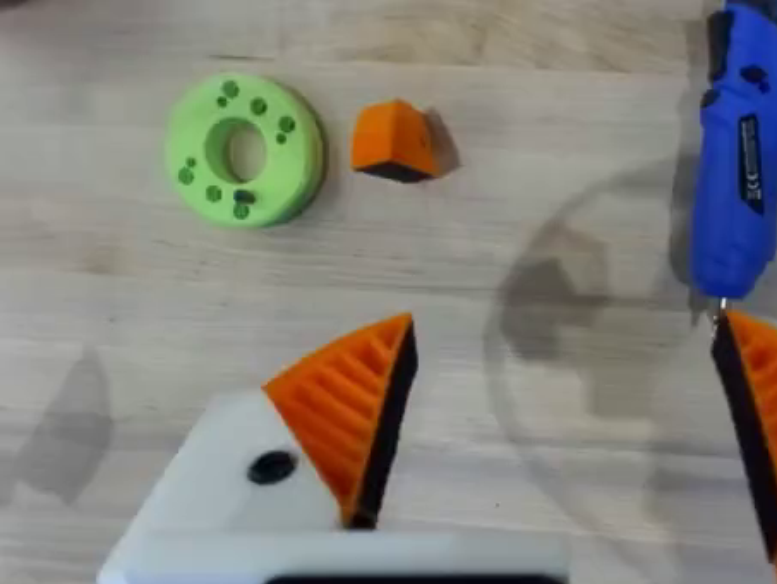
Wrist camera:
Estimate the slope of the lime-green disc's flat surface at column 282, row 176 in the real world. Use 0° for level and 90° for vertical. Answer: 0 degrees
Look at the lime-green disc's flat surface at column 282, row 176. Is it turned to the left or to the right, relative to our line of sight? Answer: Left
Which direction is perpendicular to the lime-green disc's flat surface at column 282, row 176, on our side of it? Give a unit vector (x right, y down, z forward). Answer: x=-0.33, y=0.09, z=-0.94
